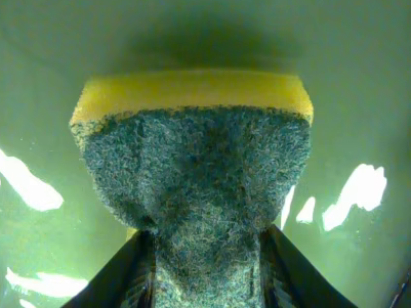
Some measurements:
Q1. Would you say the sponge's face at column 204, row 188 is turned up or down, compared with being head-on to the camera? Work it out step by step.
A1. Normal (right, down, forward): x=0.01, y=0.49, z=-0.87
Result: Down

